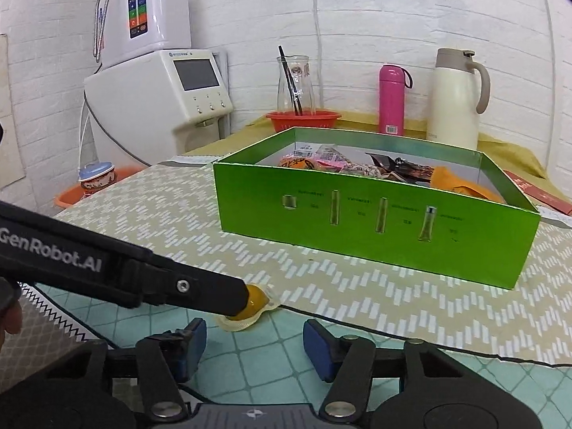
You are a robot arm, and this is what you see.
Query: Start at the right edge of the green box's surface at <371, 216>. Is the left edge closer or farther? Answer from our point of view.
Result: Farther
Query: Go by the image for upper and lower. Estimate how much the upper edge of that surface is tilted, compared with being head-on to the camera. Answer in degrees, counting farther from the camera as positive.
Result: -25
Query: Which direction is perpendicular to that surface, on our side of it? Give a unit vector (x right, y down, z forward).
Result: (-0.38, 0.42, -0.83)
